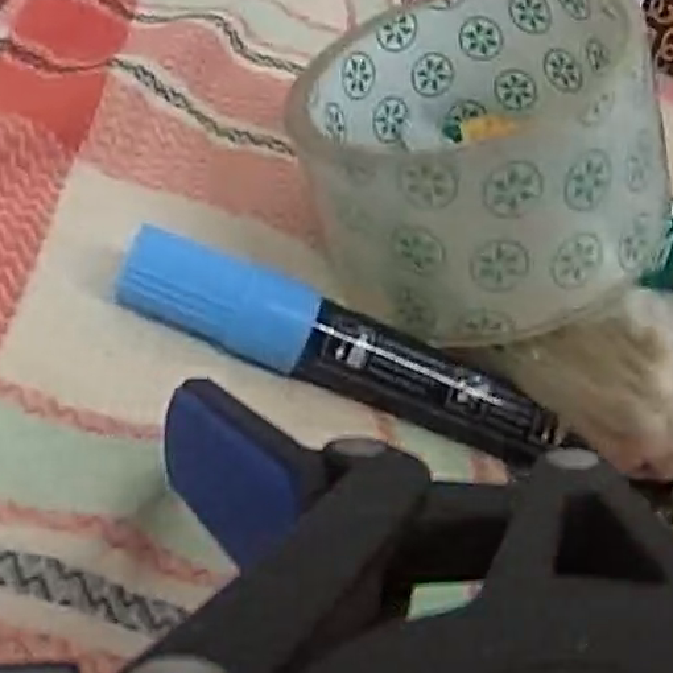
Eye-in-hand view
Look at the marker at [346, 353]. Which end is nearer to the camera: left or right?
left
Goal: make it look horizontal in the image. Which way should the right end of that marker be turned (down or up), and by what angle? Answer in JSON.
{"turn": "up", "degrees": 24}
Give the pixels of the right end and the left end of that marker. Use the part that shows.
[561, 449] and [127, 256]
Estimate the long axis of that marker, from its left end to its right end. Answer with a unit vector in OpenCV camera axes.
x=0.90, y=0.40, z=0.19
